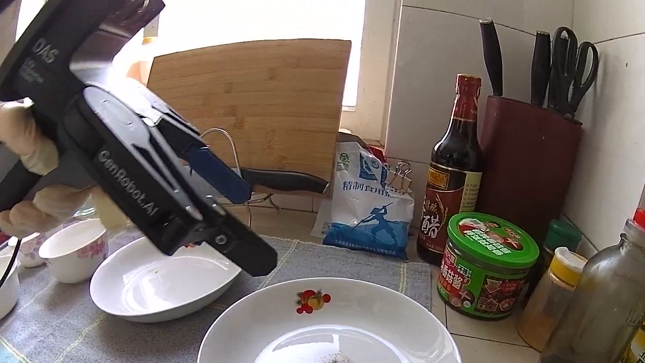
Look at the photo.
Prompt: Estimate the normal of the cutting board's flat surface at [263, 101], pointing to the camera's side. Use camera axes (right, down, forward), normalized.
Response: (-0.17, -0.08, -0.98)

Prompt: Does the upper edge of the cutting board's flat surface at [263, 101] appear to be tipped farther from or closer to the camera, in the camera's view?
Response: farther

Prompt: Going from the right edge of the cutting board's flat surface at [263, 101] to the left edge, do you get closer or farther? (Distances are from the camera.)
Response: farther

